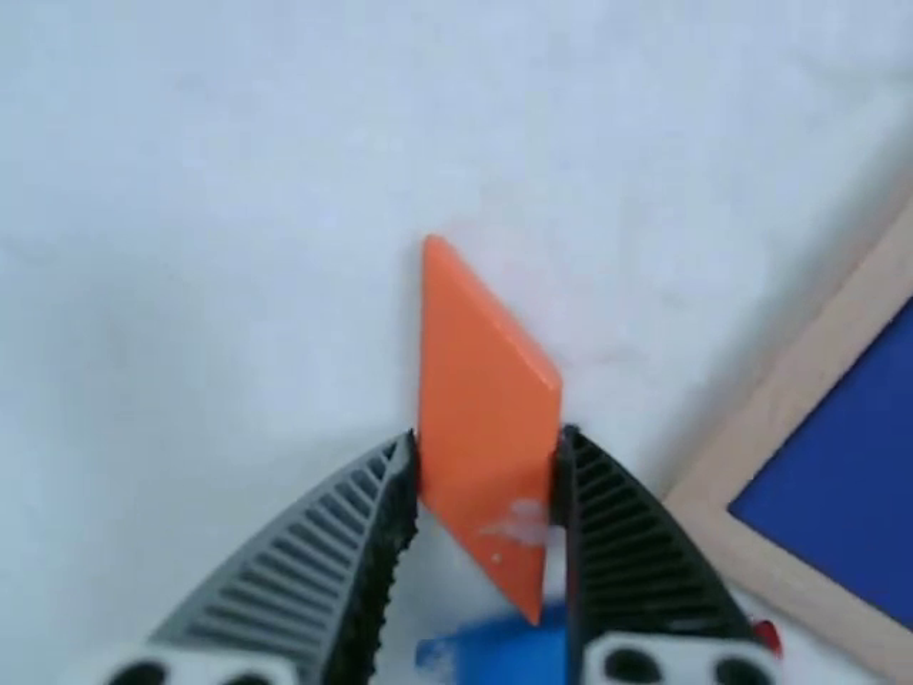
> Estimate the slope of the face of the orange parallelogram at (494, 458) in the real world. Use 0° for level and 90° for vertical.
6°
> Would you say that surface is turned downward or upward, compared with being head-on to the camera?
Down
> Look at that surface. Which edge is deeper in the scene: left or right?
Left
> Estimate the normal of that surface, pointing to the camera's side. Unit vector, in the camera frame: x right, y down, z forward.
x=-0.23, y=0.27, z=-0.94
